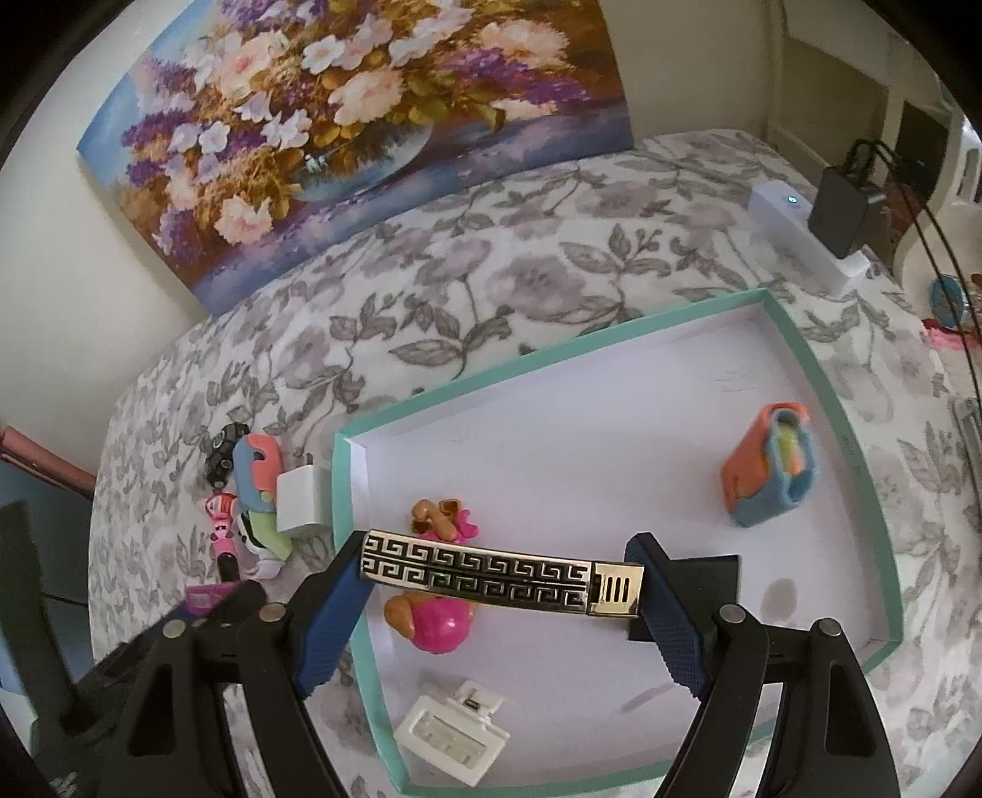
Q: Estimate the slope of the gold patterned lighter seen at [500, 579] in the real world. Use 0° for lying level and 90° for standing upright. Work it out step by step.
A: Ends: right [642, 592]; left [359, 552]
Axis, left to right (right, down, forward): x=0.99, y=0.11, z=-0.12
Up: x=-0.29, y=-0.44, z=-0.85
Result: 14 deg
